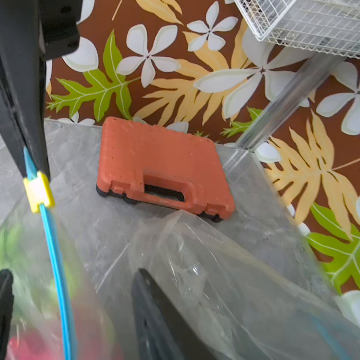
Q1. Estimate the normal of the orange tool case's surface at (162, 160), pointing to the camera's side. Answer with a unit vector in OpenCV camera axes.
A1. x=0.44, y=-0.58, z=-0.69

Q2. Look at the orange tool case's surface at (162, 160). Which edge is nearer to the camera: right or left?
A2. Left

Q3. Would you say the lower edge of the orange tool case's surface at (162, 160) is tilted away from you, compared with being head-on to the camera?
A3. No

